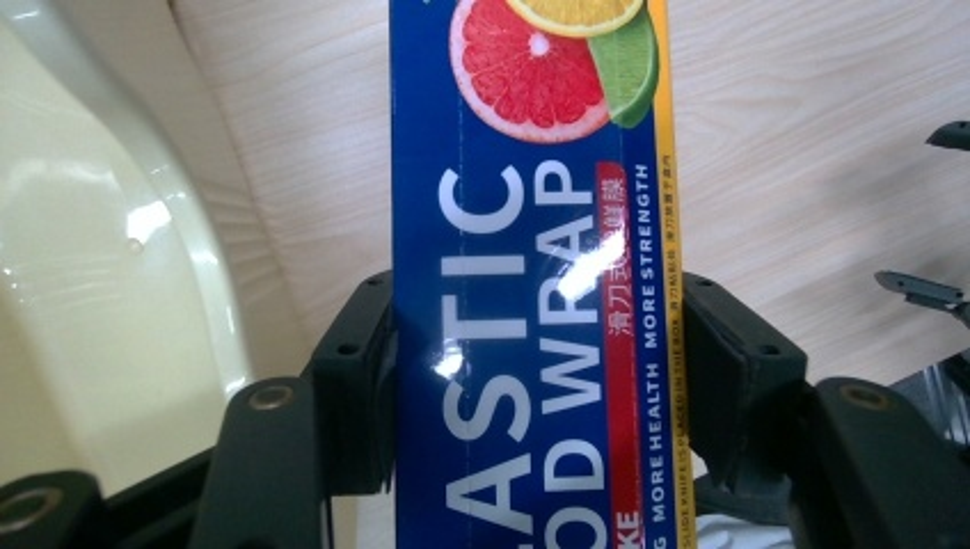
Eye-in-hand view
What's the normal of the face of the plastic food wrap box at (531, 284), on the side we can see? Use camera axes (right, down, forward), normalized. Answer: (0.05, -0.09, -1.00)
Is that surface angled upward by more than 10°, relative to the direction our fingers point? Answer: Yes
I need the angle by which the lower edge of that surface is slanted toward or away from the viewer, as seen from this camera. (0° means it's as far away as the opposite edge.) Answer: Toward by 4°
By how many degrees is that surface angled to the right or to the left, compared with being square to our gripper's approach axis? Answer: Right by 3°
